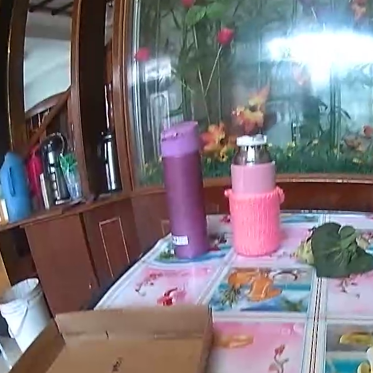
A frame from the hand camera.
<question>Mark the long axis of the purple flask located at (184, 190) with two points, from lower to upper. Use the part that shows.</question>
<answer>(192, 258) and (179, 122)</answer>
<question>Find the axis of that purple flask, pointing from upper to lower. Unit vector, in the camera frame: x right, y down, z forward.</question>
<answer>(0.12, 0.98, 0.16)</answer>
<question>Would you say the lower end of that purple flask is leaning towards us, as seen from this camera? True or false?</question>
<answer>false</answer>
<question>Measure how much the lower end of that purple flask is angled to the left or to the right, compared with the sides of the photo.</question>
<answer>6° to the right</answer>
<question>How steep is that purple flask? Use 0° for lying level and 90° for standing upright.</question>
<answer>90°</answer>
